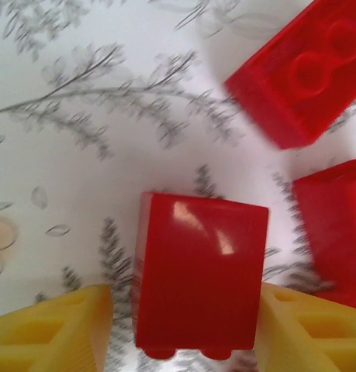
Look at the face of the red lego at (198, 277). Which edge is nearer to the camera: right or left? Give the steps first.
Normal (right, down, forward): x=0.12, y=-0.01, z=-0.99
Result: left
